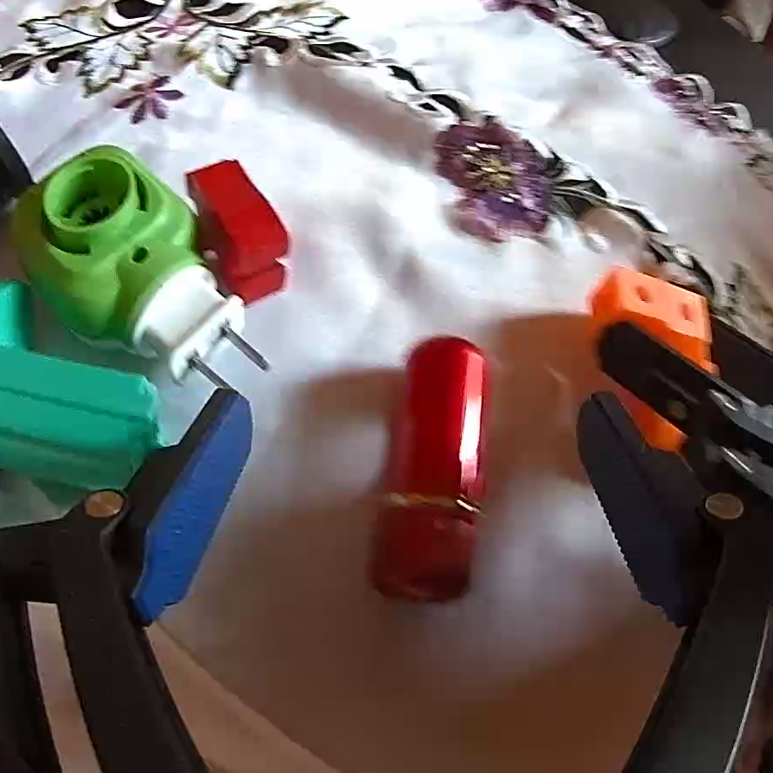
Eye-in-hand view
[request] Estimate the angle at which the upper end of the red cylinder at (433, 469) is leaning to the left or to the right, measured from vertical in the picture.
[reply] 7° to the right.
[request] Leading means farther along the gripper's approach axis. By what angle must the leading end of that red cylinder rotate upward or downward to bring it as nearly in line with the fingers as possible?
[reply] Turn it 41° downward.
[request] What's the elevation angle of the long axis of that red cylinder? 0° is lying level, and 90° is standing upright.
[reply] 4°.
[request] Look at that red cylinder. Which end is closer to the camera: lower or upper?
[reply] The lower end.
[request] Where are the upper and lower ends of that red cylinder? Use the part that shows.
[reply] (449, 336) and (416, 601)
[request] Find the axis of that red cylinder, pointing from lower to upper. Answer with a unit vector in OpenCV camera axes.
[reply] x=0.15, y=-0.93, z=0.33
